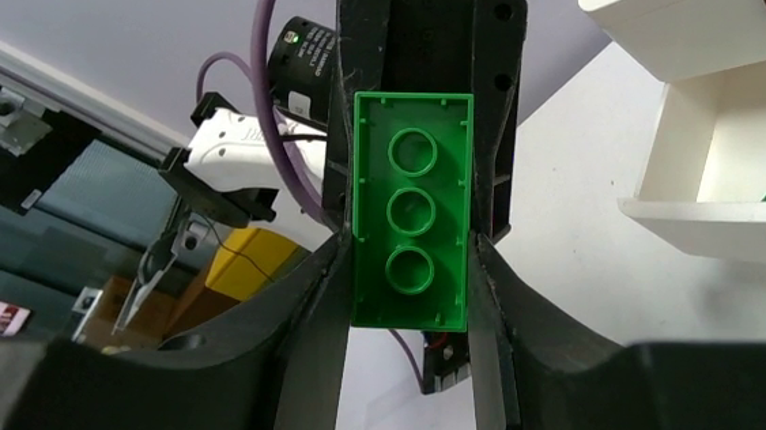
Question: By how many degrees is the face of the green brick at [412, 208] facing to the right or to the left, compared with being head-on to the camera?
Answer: 3° left.

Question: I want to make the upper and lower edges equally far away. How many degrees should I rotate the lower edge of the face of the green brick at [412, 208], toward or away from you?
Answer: Turn it 1° toward me.

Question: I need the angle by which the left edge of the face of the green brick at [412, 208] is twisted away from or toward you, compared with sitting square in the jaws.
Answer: 1° away.

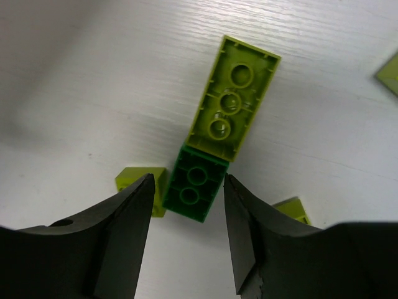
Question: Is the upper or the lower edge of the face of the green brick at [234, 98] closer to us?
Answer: Upper.

